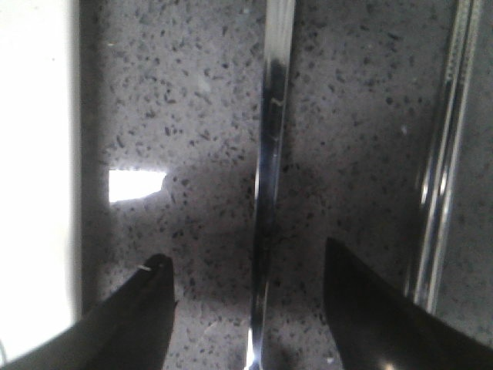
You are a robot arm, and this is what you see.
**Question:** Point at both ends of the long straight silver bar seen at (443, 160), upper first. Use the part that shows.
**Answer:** (465, 0) and (422, 310)

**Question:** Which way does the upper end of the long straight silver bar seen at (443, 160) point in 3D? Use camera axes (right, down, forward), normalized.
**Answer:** [0.04, -0.98, -0.21]

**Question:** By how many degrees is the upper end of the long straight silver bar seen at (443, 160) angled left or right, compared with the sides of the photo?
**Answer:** 8 degrees right.

